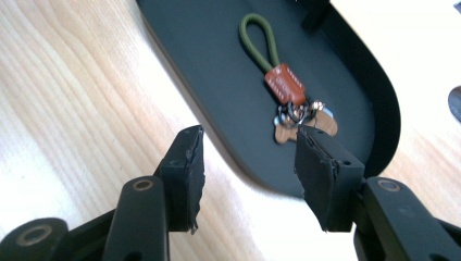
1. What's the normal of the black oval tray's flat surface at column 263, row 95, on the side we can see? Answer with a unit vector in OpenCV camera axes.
(0.09, -0.23, -0.97)
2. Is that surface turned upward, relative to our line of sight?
Yes.
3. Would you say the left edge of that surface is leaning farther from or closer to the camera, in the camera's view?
Closer.
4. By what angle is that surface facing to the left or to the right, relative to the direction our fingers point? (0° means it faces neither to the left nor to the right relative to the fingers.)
Right by 6°.
